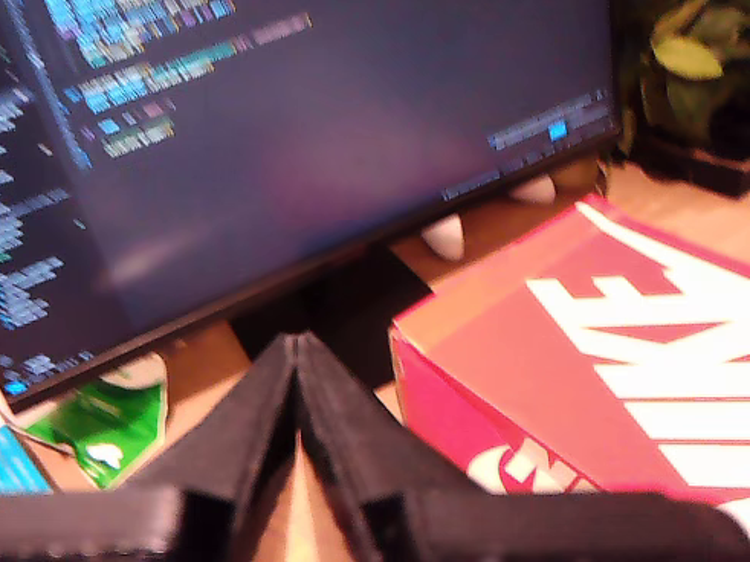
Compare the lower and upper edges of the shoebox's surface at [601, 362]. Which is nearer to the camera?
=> lower
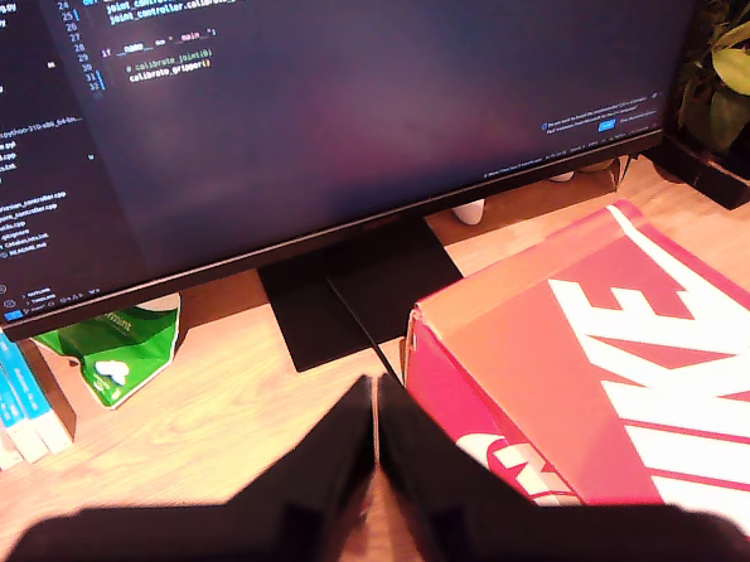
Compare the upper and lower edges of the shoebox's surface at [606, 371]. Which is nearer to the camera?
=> lower
